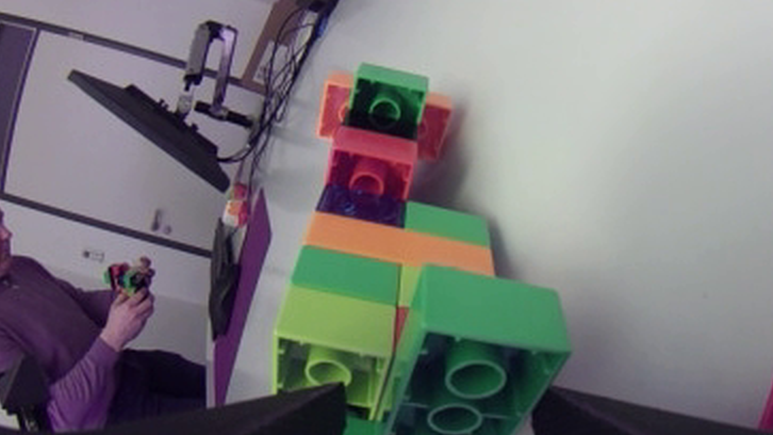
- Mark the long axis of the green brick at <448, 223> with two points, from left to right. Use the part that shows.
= <405, 213> and <491, 234>
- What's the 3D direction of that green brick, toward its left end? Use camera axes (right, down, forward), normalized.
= x=-0.97, y=-0.23, z=0.02
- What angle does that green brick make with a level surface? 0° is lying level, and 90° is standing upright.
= 66 degrees
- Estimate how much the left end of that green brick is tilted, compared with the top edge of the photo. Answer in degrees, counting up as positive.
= 14
